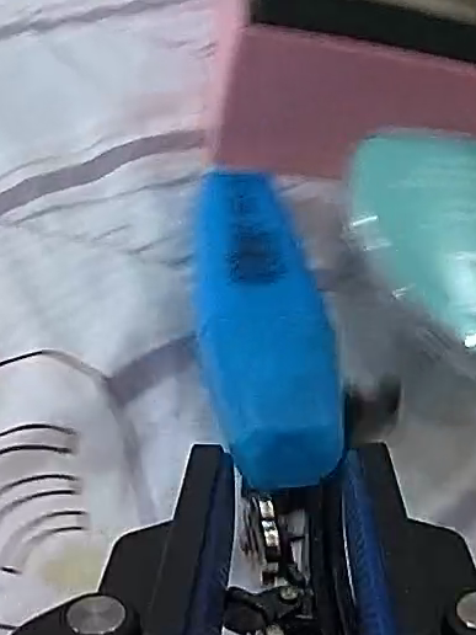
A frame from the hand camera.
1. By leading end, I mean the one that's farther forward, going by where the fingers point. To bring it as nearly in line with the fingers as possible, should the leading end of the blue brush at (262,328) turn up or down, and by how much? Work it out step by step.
Ends: upper (225,167); lower (299,488)
Axis, lower to upper (right, down, forward): x=-0.13, y=-0.64, z=0.76
Fingers: x=0.04, y=-0.32, z=0.95
Result: turn it 22 deg down
